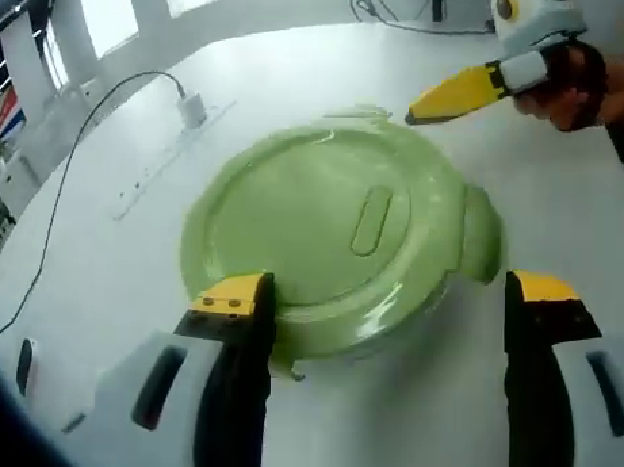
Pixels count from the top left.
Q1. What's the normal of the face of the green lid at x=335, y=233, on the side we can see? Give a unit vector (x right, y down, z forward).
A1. x=-0.29, y=-0.56, z=-0.77

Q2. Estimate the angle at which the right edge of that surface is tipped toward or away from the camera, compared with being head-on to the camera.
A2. toward the camera by 17°

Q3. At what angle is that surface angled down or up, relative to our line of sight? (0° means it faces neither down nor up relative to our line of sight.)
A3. up by 35°

